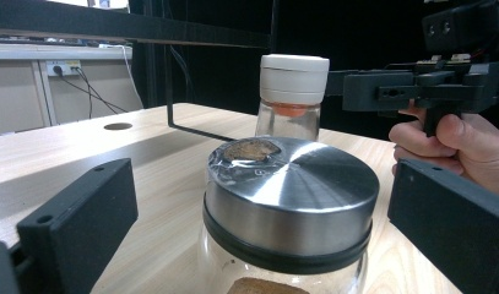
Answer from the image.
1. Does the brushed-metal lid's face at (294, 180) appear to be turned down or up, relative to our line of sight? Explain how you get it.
Normal (right, down, forward): x=0.10, y=-0.91, z=-0.39
Result: up
